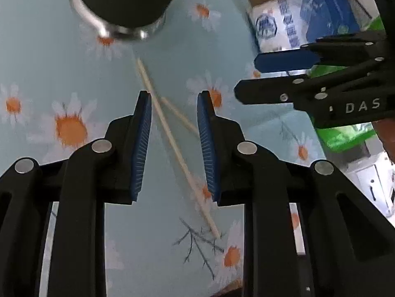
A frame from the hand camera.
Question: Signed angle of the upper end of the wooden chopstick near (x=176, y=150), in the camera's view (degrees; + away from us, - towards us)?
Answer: 0

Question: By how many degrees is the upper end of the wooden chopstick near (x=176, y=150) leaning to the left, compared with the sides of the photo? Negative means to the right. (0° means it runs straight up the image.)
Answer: 24

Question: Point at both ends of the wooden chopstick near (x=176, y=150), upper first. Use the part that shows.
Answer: (x=137, y=58) and (x=219, y=238)

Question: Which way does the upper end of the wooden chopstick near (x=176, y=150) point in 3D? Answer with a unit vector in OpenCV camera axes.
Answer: x=-0.41, y=-0.91, z=-0.03

